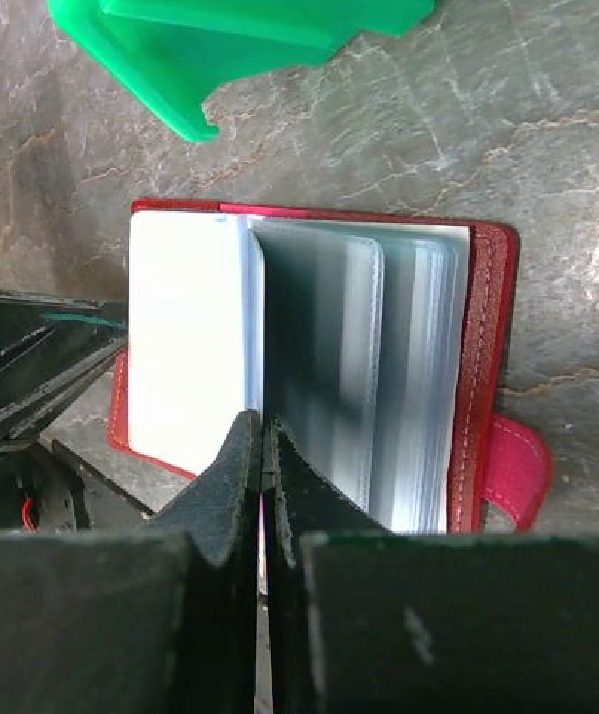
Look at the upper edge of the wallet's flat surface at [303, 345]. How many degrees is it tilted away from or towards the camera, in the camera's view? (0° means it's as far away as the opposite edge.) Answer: 8 degrees towards
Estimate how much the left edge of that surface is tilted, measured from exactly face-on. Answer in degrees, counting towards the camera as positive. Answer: -44
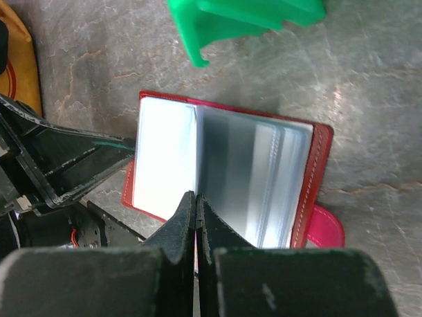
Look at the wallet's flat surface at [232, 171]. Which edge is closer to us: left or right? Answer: Right
